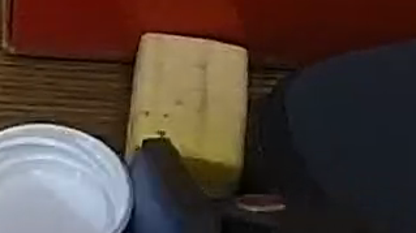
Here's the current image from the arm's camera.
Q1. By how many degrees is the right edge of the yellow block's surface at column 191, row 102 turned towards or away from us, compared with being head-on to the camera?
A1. 7° away

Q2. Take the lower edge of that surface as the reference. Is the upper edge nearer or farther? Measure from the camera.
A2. farther

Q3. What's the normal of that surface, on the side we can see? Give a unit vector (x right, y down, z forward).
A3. x=0.09, y=-0.72, z=-0.69

